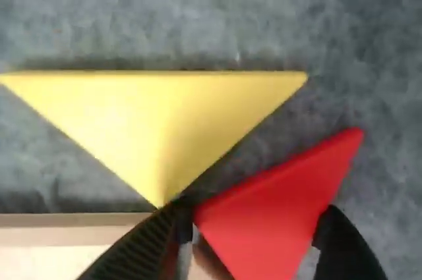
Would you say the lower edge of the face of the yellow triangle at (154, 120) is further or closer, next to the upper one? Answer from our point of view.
further

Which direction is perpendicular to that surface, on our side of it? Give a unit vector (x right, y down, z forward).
x=0.00, y=0.35, z=-0.94

